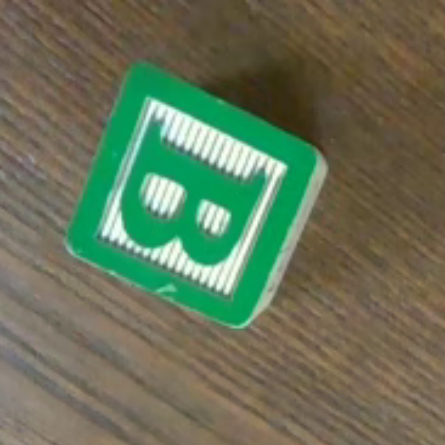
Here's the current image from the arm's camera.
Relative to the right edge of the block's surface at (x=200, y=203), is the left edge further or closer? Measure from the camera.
further
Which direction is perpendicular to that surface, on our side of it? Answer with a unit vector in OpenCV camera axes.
[-0.18, 0.02, -0.98]
